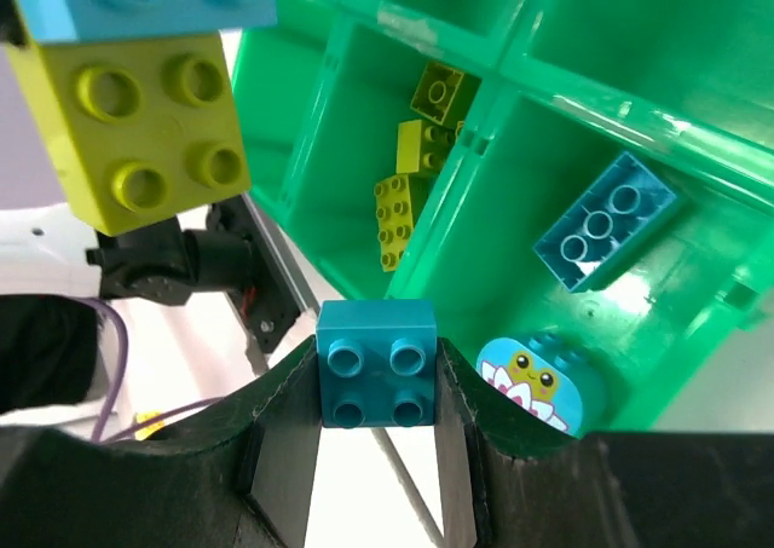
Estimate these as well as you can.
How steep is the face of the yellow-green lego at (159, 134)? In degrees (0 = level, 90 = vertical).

90°

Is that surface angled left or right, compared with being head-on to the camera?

right

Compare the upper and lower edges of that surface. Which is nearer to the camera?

the upper edge

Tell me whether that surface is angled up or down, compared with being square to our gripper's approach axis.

up

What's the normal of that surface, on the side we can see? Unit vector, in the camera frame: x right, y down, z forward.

(0.64, 0.37, -0.67)

